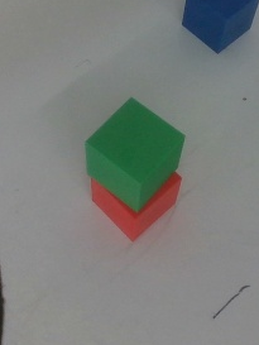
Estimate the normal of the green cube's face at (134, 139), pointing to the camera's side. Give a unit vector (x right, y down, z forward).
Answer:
[0.08, -0.27, -0.96]
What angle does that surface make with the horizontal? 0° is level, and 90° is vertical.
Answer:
13 deg
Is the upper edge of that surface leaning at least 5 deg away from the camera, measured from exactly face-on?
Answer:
Yes
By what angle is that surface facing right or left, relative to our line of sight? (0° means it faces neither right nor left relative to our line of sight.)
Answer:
5 deg right
